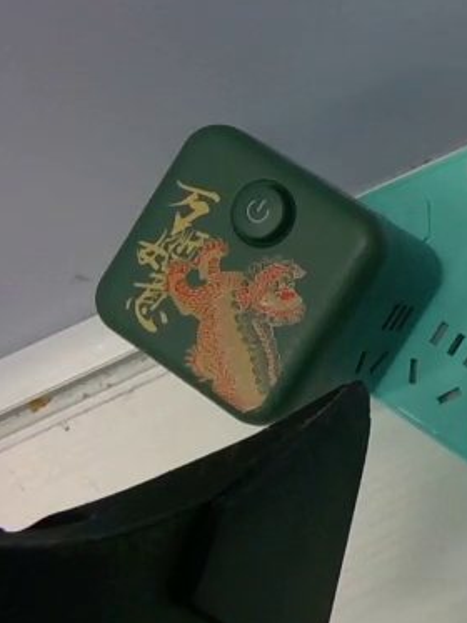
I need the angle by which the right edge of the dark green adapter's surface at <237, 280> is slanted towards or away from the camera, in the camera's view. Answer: Towards the camera by 27°
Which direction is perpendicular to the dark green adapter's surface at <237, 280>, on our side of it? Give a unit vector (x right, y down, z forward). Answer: x=-0.46, y=-0.09, z=-0.88
